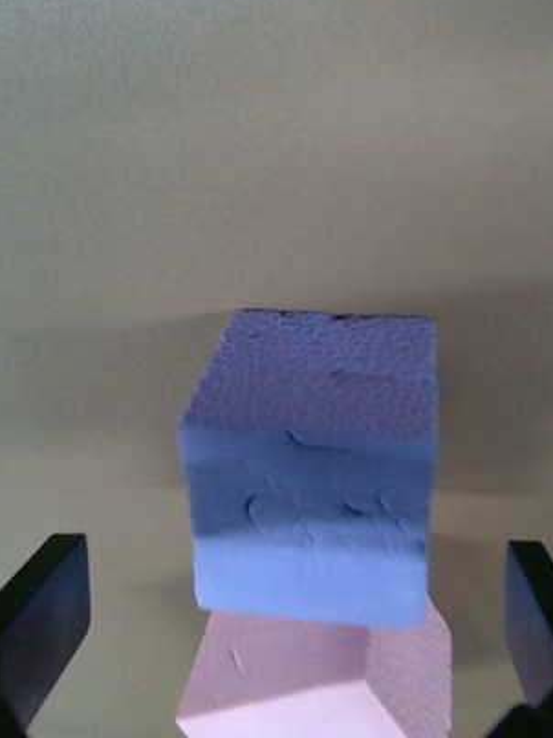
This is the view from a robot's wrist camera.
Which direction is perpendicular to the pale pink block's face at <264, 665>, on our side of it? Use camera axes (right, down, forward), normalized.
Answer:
(-0.47, -0.77, -0.42)
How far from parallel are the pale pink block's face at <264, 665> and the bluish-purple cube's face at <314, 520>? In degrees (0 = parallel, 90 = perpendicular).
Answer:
87 degrees
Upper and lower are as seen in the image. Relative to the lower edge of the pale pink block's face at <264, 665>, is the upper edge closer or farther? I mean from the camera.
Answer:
Farther
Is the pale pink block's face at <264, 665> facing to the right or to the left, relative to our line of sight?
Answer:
Left
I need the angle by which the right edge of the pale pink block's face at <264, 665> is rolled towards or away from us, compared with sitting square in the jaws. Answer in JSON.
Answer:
{"direction": "towards", "degrees": 25}
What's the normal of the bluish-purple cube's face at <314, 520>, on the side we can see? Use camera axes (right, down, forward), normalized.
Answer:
(-0.19, 0.50, -0.84)
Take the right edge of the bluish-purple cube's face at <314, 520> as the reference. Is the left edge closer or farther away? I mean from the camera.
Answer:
Farther away
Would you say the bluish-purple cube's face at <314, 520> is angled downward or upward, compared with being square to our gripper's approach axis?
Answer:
Down
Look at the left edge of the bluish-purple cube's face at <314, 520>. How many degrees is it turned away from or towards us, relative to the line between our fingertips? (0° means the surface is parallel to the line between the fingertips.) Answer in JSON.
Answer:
{"direction": "away", "degrees": 6}
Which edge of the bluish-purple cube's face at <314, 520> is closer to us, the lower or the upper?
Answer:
Upper
